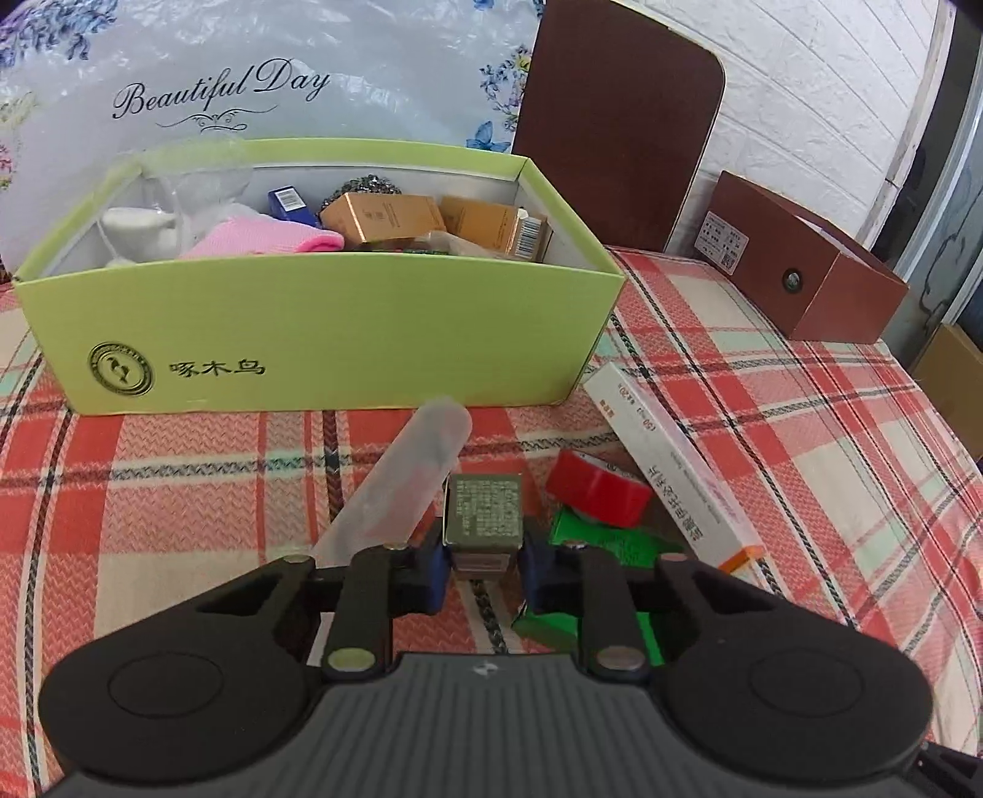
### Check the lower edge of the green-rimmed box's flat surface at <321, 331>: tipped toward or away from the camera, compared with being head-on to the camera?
away from the camera

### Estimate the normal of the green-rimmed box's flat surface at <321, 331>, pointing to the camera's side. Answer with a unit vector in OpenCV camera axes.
[0.21, 0.76, -0.62]

